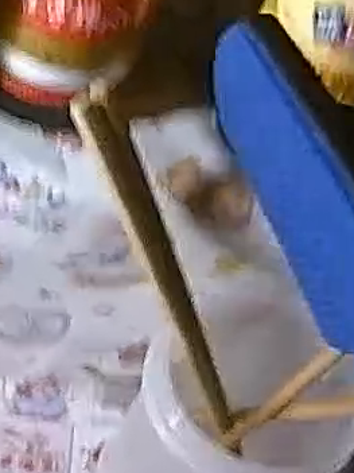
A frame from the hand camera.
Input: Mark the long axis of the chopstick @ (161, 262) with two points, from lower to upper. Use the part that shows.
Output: (230, 431) and (89, 91)
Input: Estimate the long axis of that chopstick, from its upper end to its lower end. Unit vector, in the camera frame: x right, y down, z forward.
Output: (0.31, 0.77, 0.56)
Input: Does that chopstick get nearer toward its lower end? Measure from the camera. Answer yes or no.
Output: No.
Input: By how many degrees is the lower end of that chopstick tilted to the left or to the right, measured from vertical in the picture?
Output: 23 degrees right.
